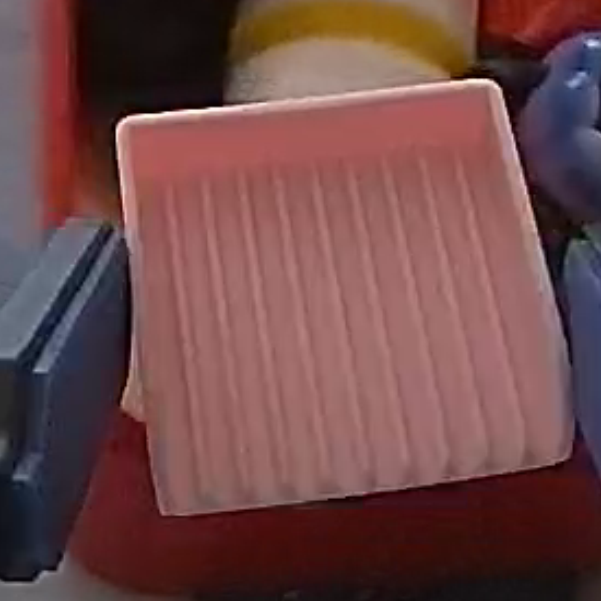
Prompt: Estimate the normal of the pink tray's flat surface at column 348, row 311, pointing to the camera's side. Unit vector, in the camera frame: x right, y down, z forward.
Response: (-0.01, -0.31, -0.95)

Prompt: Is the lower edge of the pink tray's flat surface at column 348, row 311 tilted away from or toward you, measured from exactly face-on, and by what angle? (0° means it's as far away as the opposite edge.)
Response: 18 degrees toward me

